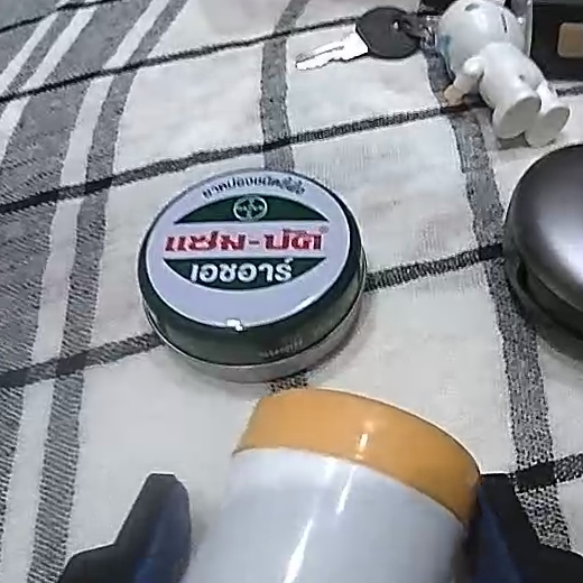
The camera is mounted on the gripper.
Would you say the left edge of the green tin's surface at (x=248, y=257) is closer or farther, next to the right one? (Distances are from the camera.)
Farther

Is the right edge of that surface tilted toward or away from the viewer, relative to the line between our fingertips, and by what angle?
4 degrees toward the viewer

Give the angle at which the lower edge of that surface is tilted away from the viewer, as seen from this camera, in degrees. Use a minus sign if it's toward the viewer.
-39

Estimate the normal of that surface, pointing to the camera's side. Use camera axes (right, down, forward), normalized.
(-0.09, -0.59, -0.80)

